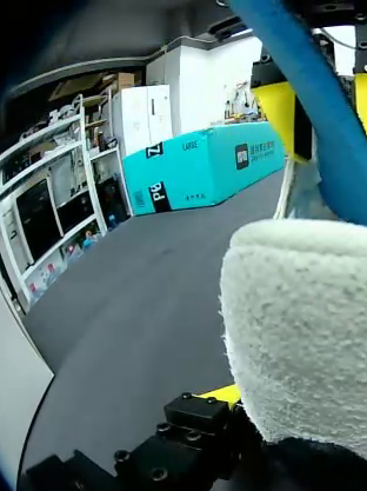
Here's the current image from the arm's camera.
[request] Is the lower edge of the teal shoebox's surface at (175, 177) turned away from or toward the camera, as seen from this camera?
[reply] away
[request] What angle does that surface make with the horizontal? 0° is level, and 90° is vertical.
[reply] 90°
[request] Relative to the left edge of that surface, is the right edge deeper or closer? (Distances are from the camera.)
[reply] closer
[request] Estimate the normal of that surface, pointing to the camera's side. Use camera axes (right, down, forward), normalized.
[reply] (-0.59, 0.48, -0.65)
